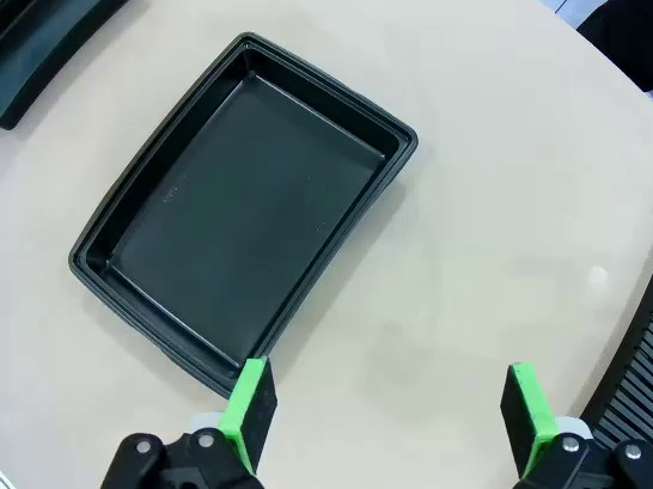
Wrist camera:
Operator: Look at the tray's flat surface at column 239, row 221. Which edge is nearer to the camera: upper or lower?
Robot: lower
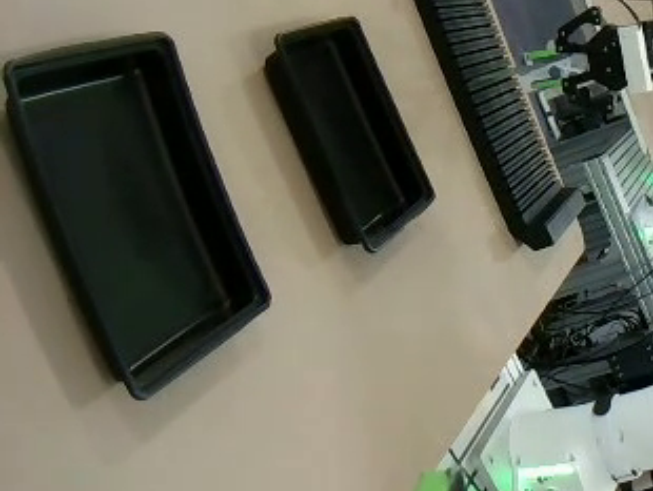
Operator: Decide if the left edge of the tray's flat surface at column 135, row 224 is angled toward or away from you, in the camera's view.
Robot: toward
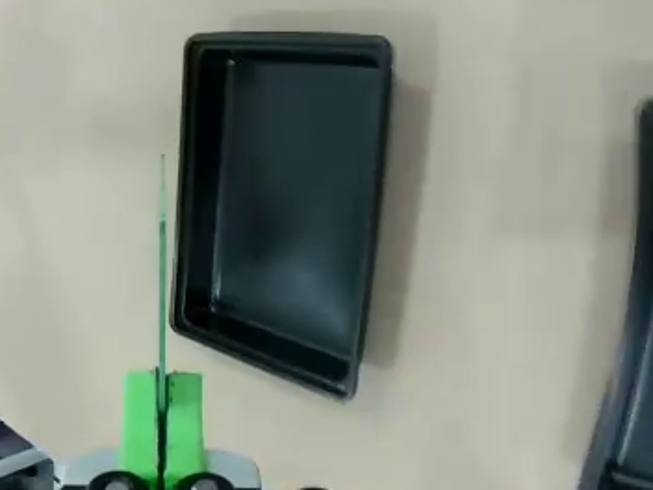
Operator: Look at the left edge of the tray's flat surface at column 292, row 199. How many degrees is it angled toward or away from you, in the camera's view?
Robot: away by 34°
